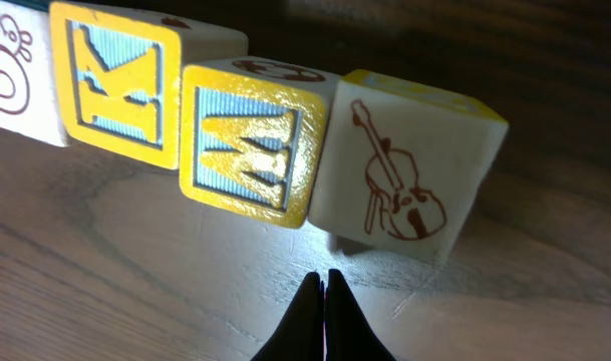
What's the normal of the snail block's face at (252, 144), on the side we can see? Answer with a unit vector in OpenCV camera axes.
[-0.27, 0.37, -0.89]
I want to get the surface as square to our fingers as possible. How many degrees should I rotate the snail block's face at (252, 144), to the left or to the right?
turn it right by 13 degrees
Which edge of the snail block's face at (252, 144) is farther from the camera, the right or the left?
left
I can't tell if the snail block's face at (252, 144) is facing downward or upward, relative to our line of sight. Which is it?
down
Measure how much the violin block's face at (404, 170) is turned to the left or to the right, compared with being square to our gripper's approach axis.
left by 13 degrees
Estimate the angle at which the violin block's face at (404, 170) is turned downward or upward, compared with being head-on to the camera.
down by 21 degrees
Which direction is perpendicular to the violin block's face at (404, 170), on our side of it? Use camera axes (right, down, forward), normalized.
[-0.27, 0.39, -0.88]
